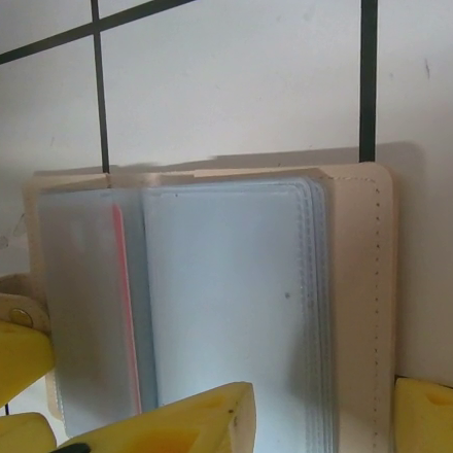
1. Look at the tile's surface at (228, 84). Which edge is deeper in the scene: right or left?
The left edge
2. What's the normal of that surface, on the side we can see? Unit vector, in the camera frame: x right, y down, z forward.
(-0.68, 0.07, -0.73)
